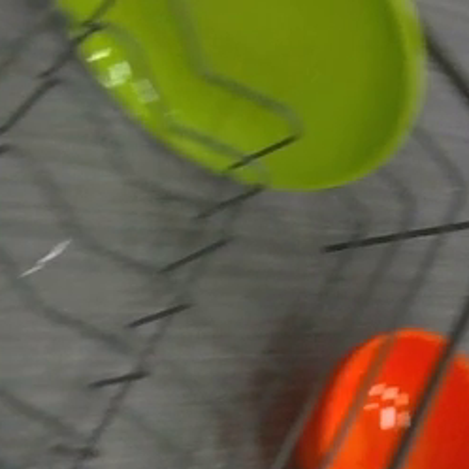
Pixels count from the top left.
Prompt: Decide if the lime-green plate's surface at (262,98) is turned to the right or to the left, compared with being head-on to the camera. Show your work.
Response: Normal (right, down, forward): [-0.38, 0.68, -0.63]
Result: Left.

